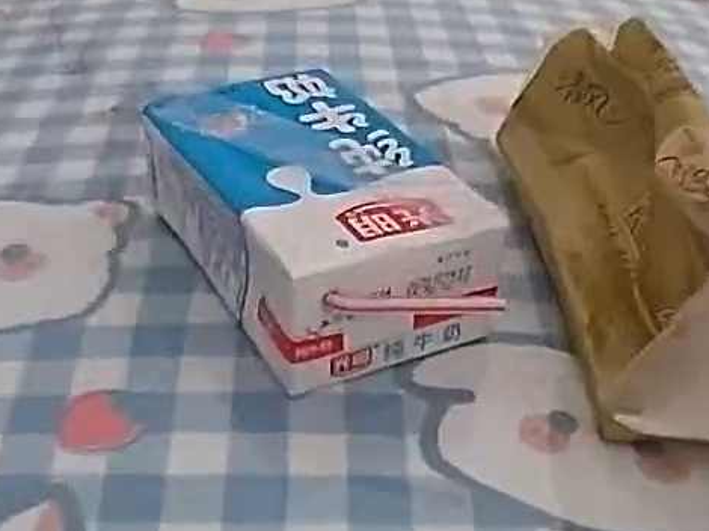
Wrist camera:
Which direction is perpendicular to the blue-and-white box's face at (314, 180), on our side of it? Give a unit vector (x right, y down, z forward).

x=0.05, y=-0.80, z=-0.60

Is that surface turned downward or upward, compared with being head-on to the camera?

Upward

